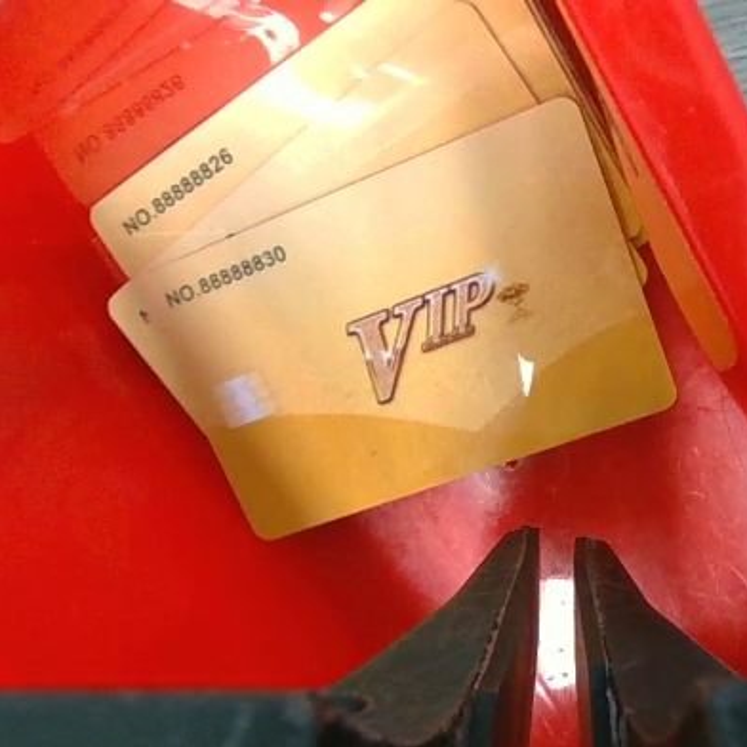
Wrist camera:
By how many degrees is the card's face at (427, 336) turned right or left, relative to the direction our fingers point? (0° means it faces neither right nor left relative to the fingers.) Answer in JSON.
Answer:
{"direction": "left", "degrees": 9}
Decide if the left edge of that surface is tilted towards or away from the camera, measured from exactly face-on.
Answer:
away
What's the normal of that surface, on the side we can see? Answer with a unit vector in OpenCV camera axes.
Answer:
[-0.34, 0.21, -0.91]
